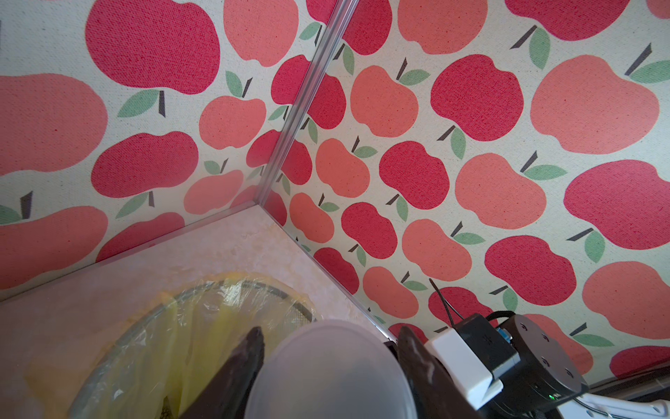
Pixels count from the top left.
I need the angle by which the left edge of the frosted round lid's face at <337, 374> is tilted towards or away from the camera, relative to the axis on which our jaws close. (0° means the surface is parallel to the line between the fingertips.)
towards the camera by 3 degrees

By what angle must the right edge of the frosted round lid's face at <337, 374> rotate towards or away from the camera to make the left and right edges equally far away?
turn it towards the camera by 4 degrees

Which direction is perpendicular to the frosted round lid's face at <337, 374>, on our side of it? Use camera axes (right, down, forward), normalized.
(0.06, -0.48, -0.88)

